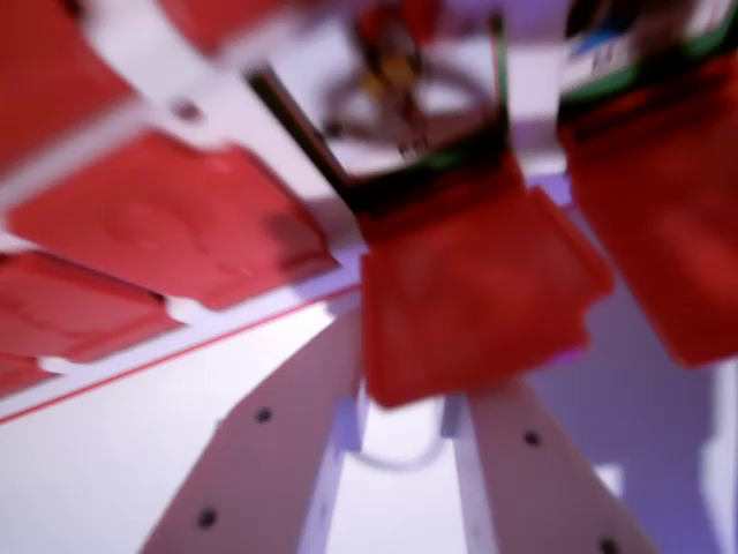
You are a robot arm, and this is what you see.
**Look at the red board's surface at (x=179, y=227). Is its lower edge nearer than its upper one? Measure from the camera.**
nope

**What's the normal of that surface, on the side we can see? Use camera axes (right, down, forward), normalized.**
x=0.24, y=0.86, z=-0.44

